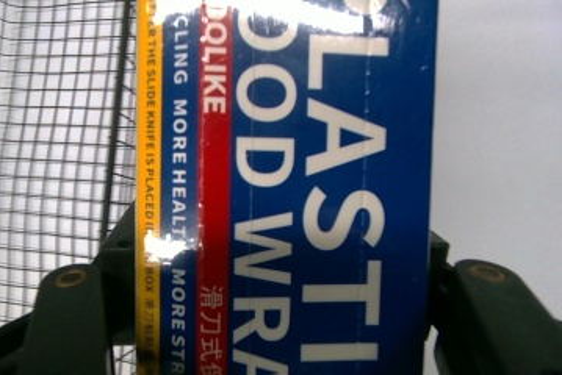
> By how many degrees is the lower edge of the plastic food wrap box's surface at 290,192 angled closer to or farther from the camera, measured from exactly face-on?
farther by 5 degrees
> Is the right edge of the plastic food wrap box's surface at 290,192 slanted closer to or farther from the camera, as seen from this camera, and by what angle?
farther by 9 degrees
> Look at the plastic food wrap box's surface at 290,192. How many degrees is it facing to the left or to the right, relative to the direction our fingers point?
left by 1 degree
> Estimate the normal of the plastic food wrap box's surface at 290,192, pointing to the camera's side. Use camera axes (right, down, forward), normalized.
(0.14, 0.07, -0.99)
